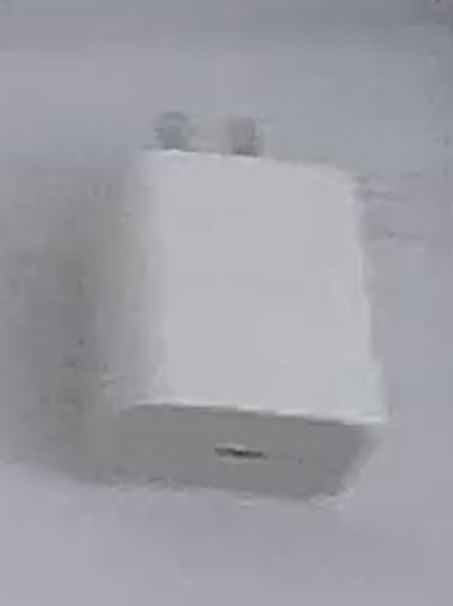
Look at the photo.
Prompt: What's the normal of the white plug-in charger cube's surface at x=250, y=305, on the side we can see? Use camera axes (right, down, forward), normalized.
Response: x=0.26, y=-0.49, z=-0.83

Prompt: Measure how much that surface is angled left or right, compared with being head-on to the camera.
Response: Right by 18 degrees.

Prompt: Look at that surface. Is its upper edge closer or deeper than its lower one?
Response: Deeper.

